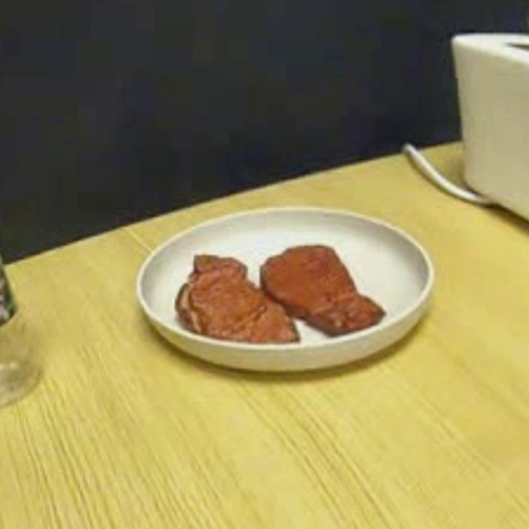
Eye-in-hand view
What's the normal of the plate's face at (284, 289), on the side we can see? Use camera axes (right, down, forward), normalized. (-0.14, -0.86, -0.50)
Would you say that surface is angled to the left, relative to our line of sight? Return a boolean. True
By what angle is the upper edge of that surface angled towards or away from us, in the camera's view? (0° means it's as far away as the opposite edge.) 58 degrees away from us.
